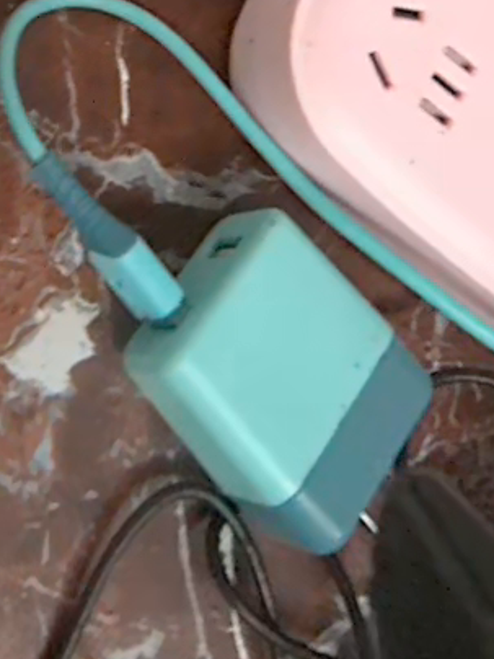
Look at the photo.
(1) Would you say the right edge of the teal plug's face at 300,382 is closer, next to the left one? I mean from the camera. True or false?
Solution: False.
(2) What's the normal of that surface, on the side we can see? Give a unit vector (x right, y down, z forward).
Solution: [0.46, 0.02, -0.89]
